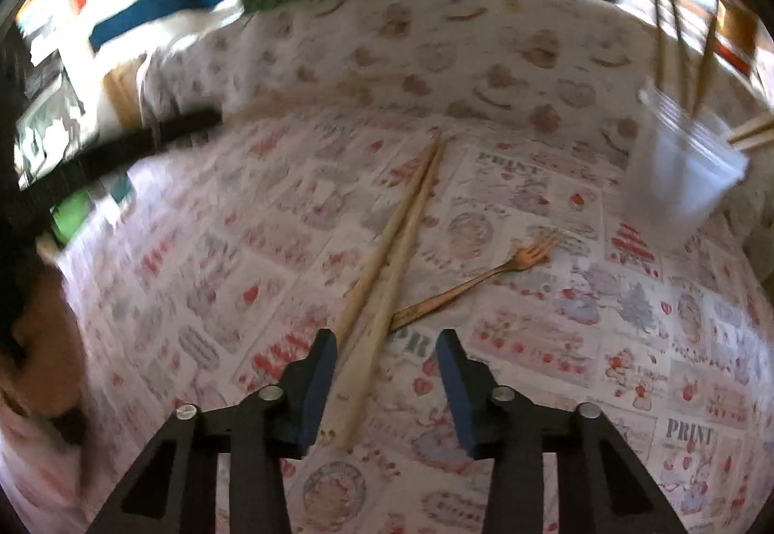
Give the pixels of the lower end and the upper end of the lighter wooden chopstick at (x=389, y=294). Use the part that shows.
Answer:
(x=332, y=445) and (x=443, y=140)
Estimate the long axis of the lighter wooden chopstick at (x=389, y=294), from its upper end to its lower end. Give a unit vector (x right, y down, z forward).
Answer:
x=-0.31, y=0.80, z=-0.51
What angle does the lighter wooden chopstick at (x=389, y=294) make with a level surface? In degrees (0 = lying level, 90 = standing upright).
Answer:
0 deg
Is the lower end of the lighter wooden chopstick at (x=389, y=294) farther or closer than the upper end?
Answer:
closer
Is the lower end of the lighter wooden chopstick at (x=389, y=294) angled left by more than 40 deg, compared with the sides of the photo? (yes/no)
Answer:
no
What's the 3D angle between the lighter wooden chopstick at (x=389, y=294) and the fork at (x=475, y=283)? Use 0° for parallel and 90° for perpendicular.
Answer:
49 deg
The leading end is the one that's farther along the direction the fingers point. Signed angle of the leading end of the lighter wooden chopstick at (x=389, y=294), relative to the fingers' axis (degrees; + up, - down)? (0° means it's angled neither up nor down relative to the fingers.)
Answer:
42
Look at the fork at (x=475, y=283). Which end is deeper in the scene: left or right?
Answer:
the right end
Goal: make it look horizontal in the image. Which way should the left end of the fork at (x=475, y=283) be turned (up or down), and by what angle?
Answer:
turn it up by 26 deg
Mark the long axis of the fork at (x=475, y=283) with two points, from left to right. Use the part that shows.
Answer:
(x=386, y=324) and (x=561, y=238)
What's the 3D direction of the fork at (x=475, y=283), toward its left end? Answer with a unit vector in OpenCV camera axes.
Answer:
x=-0.91, y=0.39, z=-0.13
